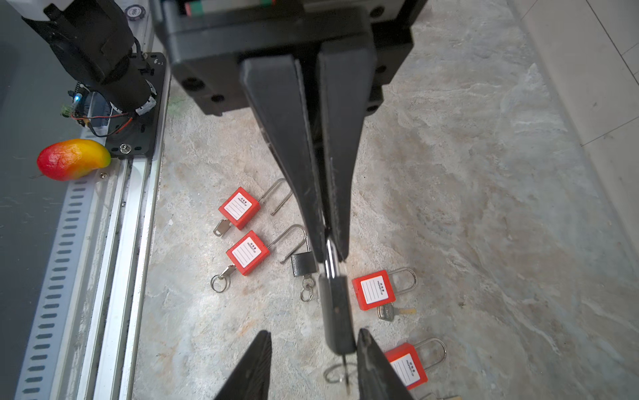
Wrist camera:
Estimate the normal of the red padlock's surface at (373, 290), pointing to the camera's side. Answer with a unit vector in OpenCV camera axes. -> (0.07, -0.37, -0.93)
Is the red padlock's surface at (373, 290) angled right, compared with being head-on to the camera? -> yes
